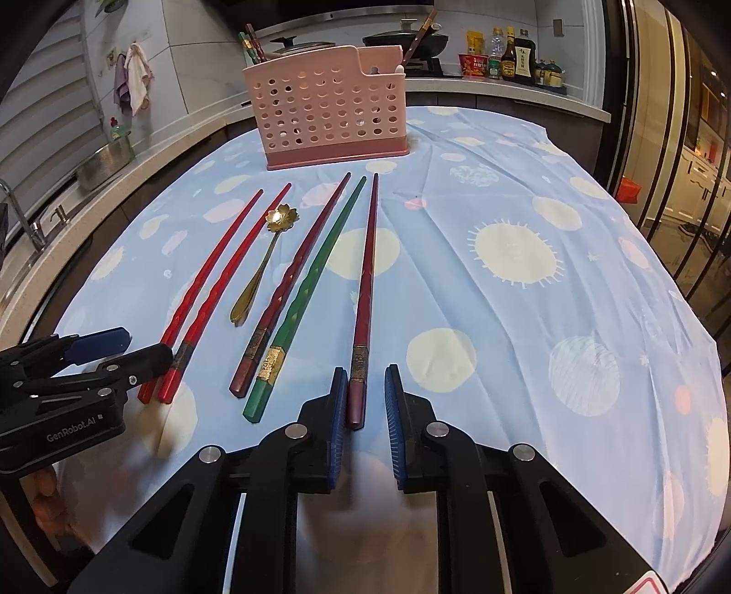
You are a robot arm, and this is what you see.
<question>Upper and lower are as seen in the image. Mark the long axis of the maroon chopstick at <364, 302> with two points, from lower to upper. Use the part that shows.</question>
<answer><353, 430> and <376, 173></answer>
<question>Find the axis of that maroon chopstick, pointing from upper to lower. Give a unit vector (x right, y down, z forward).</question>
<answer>(-0.07, 0.74, -0.67)</answer>
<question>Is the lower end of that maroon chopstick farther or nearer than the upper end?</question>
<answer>nearer</answer>
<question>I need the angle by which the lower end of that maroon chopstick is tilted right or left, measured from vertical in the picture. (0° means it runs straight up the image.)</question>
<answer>left by 5°</answer>
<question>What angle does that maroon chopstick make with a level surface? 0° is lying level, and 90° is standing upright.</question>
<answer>1°</answer>
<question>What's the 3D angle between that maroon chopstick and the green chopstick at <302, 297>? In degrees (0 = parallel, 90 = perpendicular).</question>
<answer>9°</answer>
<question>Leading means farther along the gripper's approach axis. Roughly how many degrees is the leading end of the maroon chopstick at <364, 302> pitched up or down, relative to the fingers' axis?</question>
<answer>up by 35°</answer>
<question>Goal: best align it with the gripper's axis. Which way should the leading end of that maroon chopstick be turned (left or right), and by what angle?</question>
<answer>turn it left by 4°</answer>
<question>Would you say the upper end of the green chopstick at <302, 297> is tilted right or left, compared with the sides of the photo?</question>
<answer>right</answer>
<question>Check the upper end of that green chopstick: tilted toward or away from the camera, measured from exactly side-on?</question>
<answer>away</answer>
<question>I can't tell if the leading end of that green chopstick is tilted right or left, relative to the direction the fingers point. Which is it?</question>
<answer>right</answer>
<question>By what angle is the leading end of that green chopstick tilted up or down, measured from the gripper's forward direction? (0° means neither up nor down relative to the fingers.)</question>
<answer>up by 35°</answer>
